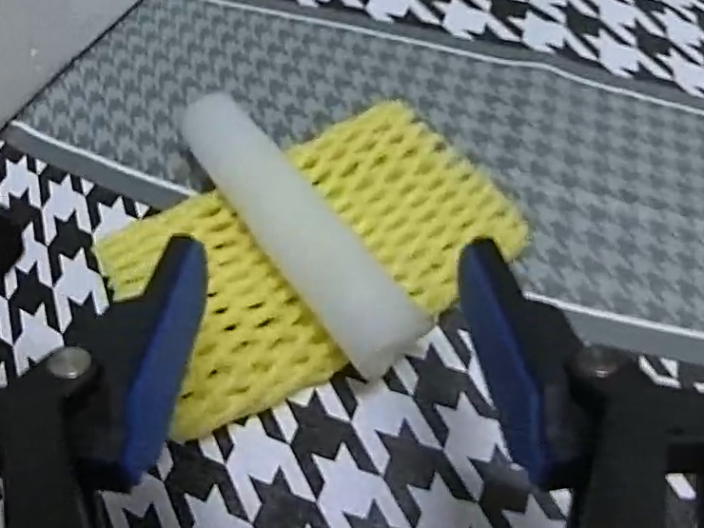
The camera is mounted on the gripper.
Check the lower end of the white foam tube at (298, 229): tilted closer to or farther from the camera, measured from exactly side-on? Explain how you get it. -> Ends: lower (405, 355); upper (196, 99)
Axis, upper to lower (right, down, forward): [0.59, 0.69, -0.42]
Result: closer to the camera
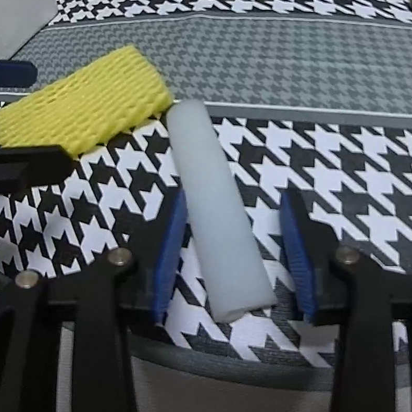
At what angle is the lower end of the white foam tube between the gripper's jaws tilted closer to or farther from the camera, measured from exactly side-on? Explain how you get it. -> Ends: lower (249, 316); upper (184, 100)
Axis, upper to lower (right, down, forward): [0.22, 0.83, -0.51]
Result: closer to the camera by 34 degrees
